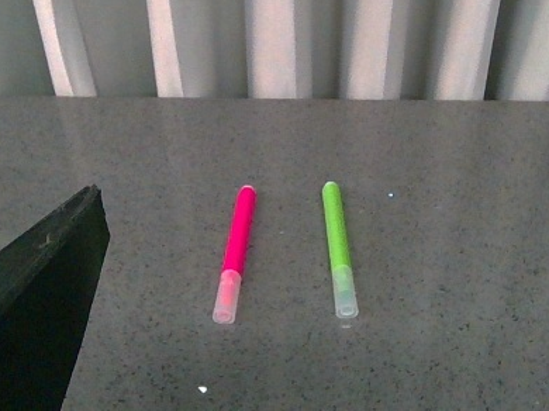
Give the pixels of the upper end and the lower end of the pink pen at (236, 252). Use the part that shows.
(248, 185) and (222, 323)
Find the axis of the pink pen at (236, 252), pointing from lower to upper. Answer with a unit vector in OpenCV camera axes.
x=0.08, y=-0.68, z=0.73
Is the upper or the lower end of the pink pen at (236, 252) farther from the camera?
Upper.
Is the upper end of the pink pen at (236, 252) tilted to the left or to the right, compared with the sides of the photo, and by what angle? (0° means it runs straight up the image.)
11° right.
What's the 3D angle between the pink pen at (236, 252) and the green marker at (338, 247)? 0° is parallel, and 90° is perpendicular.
5°.
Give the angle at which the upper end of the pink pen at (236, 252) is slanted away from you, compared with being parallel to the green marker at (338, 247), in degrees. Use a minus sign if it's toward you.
-1
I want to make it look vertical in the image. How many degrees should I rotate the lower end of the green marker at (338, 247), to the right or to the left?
Turn it 7° left.
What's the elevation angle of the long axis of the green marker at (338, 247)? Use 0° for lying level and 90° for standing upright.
2°.
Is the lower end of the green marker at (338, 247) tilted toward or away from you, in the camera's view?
Toward.
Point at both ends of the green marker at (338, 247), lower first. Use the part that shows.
(347, 317) and (330, 182)
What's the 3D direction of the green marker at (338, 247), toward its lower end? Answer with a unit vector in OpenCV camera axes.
x=0.00, y=0.68, z=-0.74
